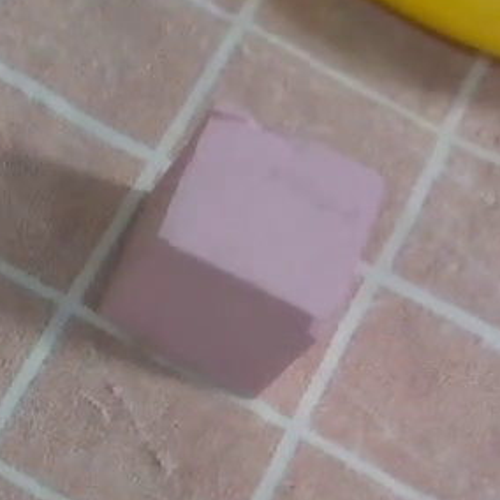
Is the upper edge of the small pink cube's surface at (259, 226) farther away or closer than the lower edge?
farther away
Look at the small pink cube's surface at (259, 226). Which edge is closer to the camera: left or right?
left
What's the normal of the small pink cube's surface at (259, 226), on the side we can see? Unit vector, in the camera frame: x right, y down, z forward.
[0.37, -0.47, -0.80]
